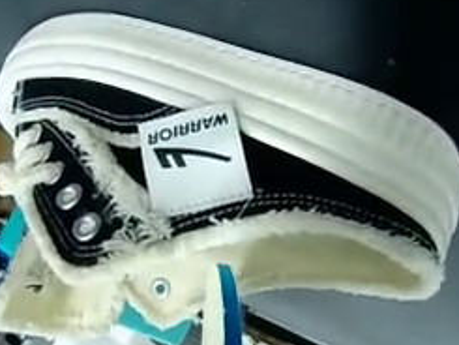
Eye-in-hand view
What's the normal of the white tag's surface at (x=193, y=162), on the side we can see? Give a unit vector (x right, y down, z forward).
(-0.09, -0.19, -0.98)

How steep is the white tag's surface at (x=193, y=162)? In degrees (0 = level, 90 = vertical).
75 degrees

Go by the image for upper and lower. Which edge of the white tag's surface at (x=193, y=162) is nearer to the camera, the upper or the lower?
lower

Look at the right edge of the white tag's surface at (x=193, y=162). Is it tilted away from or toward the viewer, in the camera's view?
toward

